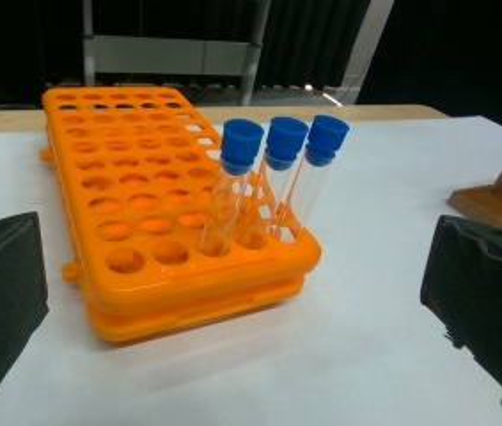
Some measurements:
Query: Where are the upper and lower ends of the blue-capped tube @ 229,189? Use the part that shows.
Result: 248,120 and 211,256
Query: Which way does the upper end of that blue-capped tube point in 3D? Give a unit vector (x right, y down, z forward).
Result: [0.25, -0.74, -0.63]
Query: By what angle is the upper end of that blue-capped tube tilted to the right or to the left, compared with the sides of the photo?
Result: Right by 16°
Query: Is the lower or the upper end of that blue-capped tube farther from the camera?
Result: Lower
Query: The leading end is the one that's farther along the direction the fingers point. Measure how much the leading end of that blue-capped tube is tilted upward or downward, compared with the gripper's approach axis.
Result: Down by 66°
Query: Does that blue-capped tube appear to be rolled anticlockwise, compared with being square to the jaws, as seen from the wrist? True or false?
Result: False
